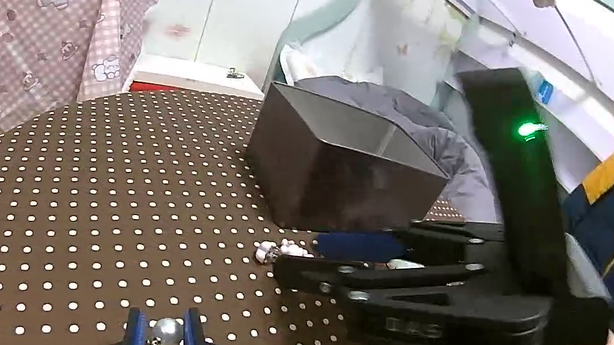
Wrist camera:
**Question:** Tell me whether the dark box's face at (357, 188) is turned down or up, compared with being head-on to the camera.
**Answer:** down

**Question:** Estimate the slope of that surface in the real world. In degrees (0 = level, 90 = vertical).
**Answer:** 90 deg

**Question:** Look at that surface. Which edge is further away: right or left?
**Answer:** the right edge

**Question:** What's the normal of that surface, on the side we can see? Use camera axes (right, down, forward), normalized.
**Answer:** [0.37, 0.57, -0.73]

